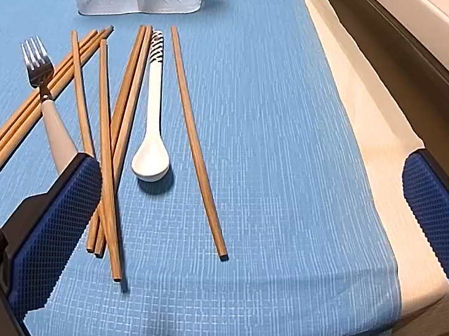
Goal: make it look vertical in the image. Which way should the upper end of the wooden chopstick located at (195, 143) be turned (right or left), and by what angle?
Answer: turn it 12 deg right
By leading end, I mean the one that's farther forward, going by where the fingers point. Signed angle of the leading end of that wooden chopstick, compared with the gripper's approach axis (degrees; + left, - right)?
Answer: 16
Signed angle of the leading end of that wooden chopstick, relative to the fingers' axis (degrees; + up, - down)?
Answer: 18
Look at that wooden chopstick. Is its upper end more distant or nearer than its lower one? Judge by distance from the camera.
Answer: more distant
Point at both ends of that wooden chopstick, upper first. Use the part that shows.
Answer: (171, 25) and (223, 260)
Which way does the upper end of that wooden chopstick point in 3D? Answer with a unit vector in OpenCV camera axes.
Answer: [-0.21, -0.74, 0.64]
